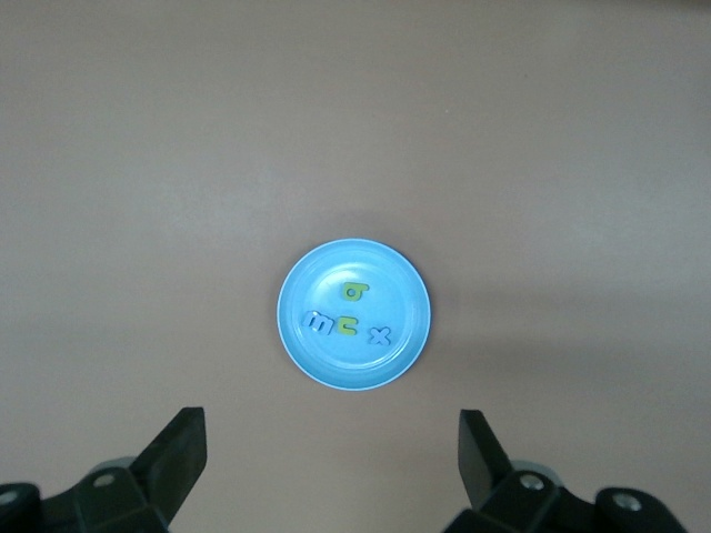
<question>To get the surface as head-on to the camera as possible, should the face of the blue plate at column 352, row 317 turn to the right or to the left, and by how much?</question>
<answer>turn it 3° right</answer>
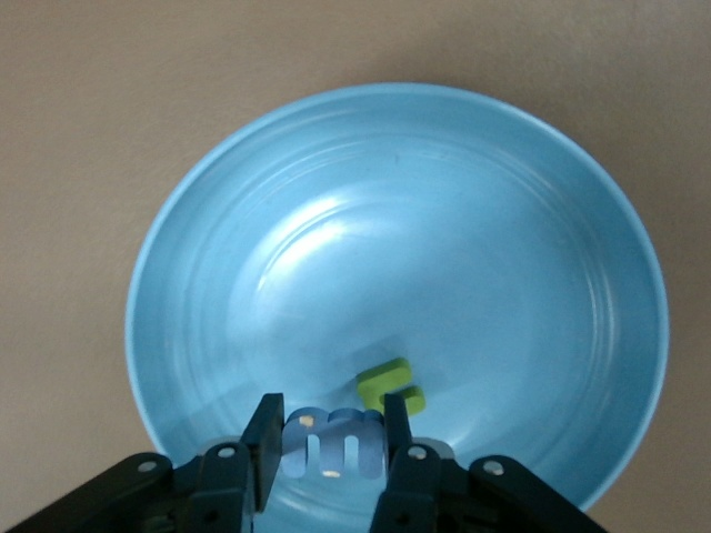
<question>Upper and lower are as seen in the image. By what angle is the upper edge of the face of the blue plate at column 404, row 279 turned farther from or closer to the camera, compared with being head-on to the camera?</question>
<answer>16° closer</answer>
